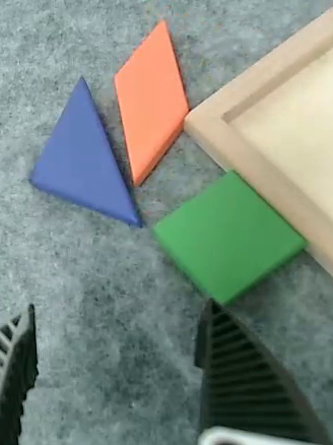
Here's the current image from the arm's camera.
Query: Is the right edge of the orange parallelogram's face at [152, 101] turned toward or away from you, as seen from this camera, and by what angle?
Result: 3 degrees toward
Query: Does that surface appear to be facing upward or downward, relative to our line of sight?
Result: Up
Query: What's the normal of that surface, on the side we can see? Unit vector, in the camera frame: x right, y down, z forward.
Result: x=0.00, y=-0.37, z=-0.93
